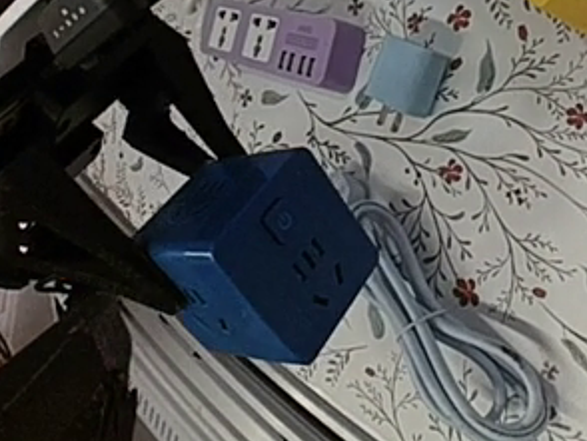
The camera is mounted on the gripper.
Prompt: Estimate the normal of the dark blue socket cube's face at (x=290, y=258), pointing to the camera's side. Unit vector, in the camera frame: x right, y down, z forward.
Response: [0.61, -0.07, -0.79]

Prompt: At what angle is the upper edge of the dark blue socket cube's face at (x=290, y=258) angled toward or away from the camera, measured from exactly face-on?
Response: away by 2°

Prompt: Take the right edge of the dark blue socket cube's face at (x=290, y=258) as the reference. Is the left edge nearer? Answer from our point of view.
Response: yes

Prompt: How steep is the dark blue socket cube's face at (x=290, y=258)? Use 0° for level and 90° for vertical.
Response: 86°

